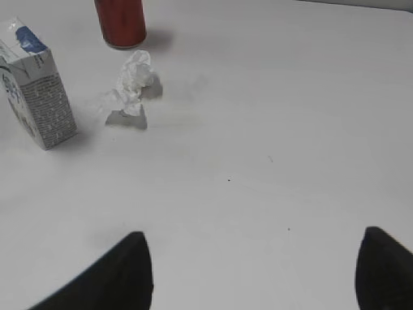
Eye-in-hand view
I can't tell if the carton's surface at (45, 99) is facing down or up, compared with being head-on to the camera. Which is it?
Down.
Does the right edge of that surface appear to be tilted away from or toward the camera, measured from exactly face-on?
Away.
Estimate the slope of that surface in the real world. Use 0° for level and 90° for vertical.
89 degrees.
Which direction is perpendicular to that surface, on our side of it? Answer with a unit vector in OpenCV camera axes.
x=0.68, y=0.53, z=-0.50
